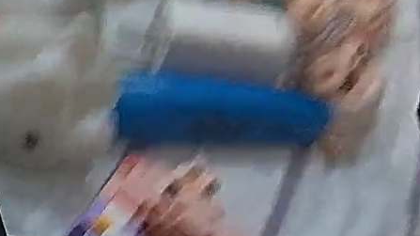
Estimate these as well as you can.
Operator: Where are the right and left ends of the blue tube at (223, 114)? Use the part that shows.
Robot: (332, 121) and (112, 106)
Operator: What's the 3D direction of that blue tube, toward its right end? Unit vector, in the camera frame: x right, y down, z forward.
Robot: [0.88, 0.07, 0.47]
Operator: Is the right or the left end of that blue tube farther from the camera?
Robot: the right end
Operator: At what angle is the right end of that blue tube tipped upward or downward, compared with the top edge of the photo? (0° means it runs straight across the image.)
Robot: downward by 4°
